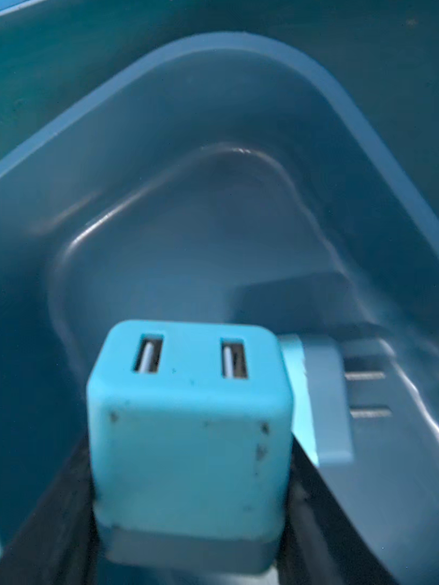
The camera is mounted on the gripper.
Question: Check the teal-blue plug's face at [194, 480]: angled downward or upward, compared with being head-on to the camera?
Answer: Down

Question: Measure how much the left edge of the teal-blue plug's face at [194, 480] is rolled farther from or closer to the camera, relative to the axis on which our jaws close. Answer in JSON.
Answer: {"direction": "farther", "degrees": 2}

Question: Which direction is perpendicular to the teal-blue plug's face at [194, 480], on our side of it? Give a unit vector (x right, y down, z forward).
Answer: x=0.07, y=0.34, z=-0.94

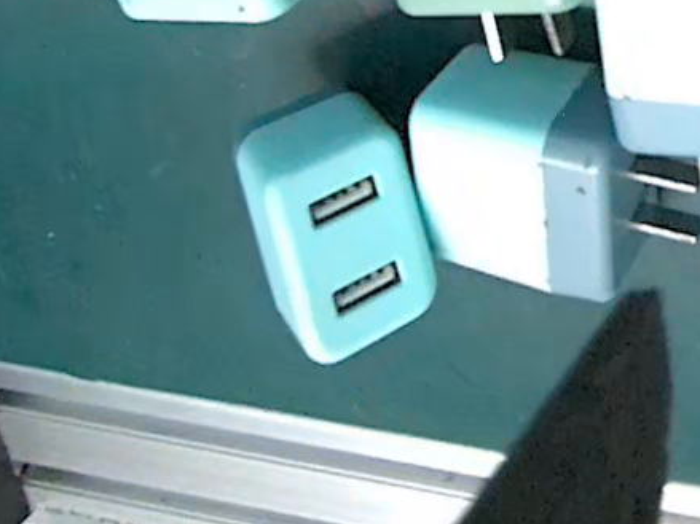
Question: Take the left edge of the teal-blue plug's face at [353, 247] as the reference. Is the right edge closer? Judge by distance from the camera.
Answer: Nope

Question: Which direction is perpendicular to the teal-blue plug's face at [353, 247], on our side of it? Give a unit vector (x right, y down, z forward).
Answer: x=0.27, y=0.29, z=-0.92

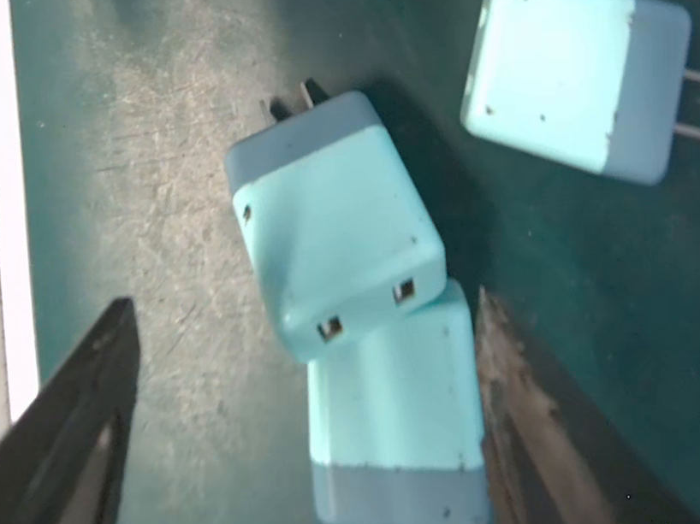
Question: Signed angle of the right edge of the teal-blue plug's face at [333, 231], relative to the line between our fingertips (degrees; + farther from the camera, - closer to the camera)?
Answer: -12

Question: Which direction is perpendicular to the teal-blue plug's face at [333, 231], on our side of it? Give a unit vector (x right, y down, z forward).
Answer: x=-0.13, y=-0.21, z=-0.97

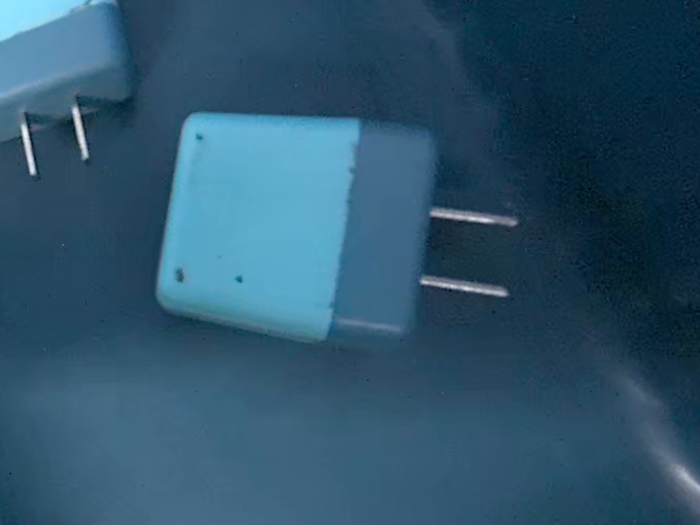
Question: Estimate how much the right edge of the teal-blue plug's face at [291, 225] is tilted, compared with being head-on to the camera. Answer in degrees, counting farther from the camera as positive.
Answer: 6

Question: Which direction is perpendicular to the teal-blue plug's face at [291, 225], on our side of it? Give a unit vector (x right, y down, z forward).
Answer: x=0.17, y=-0.15, z=-0.97

